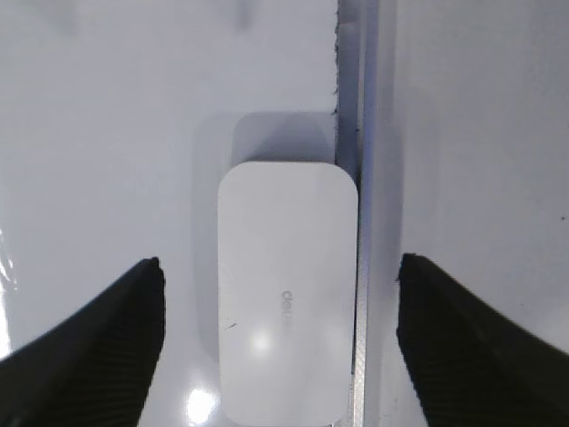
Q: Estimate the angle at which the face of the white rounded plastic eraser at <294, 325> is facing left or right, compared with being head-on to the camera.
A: Right by 2 degrees.
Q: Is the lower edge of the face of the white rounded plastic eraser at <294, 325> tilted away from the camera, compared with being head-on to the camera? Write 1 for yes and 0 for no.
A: 1
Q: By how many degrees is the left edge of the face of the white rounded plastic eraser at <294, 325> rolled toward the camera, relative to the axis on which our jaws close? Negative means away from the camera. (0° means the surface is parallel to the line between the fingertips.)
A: -1
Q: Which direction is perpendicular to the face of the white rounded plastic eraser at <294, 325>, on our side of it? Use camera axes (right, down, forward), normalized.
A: (0.01, 0.27, -0.96)
